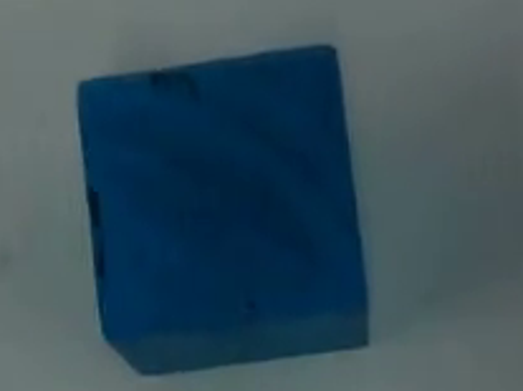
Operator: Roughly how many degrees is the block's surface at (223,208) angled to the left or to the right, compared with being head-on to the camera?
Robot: left by 6°
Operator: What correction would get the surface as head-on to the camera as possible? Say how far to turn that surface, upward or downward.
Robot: turn it down by 17°
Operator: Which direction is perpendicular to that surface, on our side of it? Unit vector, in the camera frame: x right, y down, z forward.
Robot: x=-0.08, y=-0.29, z=-0.95
